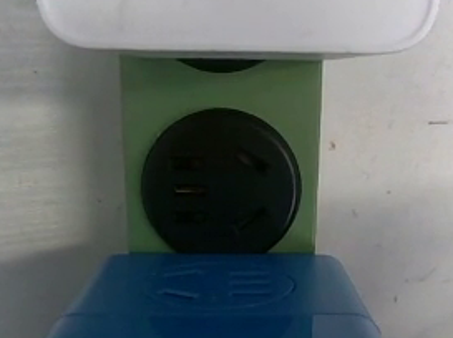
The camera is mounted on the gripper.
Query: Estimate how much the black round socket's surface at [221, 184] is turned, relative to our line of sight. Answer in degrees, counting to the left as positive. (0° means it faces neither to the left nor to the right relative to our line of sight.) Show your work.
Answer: Normal (right, down, forward): x=0.01, y=0.16, z=-0.99
Result: 0
